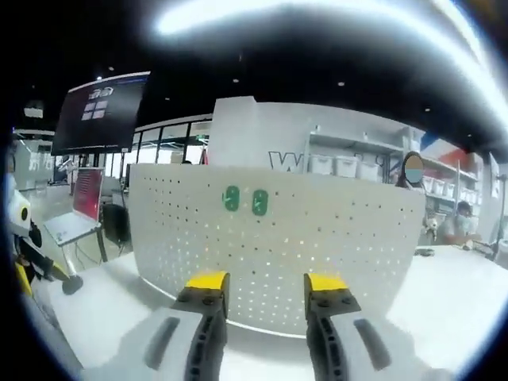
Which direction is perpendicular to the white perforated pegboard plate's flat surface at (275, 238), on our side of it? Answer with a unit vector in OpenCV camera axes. (-0.28, 0.05, -0.96)
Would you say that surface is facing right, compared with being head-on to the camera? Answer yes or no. No.
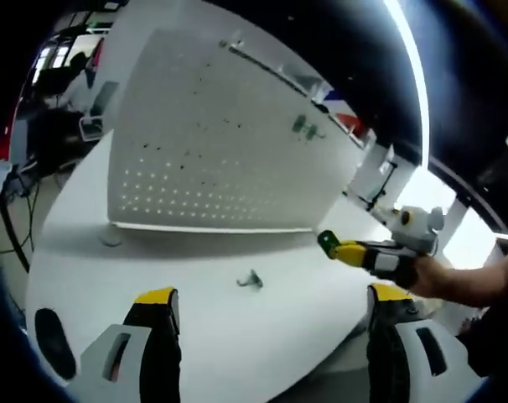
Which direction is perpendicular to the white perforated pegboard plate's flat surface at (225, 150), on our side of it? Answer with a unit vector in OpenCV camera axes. (0.45, 0.57, -0.69)
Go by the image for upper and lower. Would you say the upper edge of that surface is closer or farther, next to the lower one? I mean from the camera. Closer.
